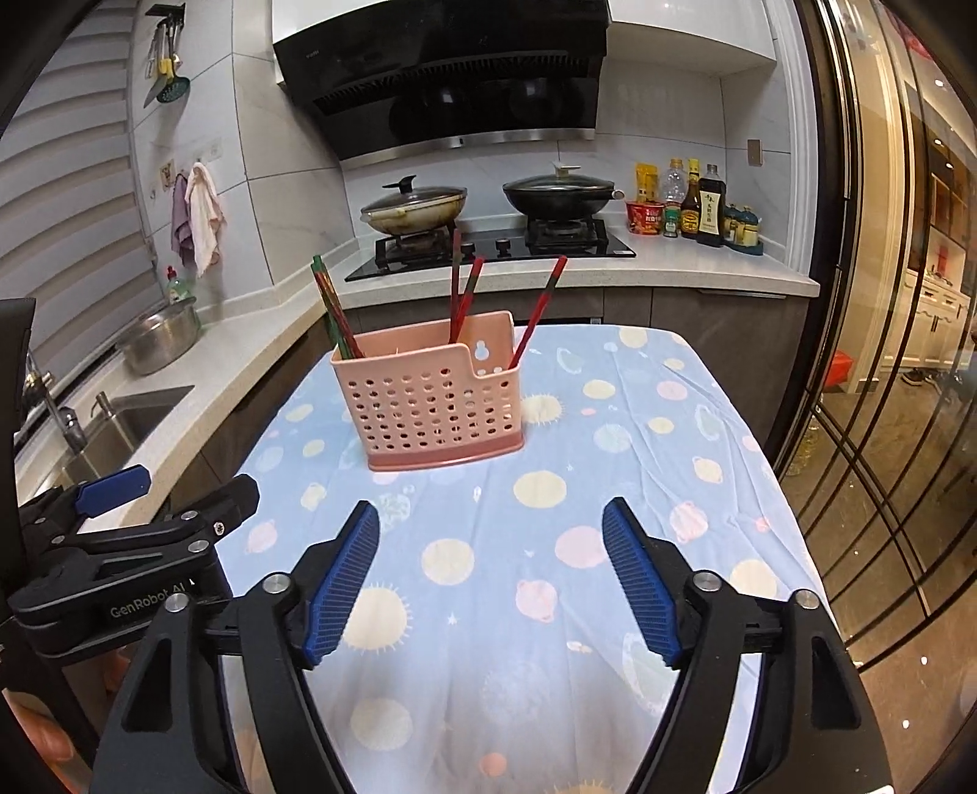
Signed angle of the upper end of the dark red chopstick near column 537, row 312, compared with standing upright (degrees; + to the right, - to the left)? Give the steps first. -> Ends: upper column 565, row 255; lower column 510, row 369
Axis, lower to upper (right, down, forward): (0.39, -0.83, -0.40)
Up: (-0.10, -0.82, -0.57)
Result: 28
